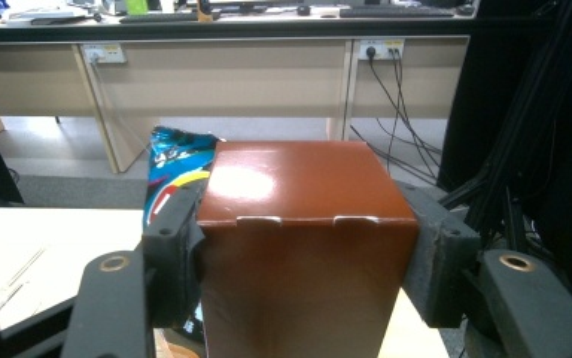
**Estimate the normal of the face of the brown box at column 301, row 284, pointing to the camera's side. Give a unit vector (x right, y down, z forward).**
(0.09, 0.47, -0.88)

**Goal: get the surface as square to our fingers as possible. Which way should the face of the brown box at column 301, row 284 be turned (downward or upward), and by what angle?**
turn it 10 degrees up

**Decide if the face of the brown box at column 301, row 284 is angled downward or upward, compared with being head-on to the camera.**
down

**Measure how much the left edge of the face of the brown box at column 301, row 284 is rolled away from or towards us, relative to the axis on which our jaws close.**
2 degrees towards

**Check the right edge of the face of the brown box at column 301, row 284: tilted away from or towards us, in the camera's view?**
away

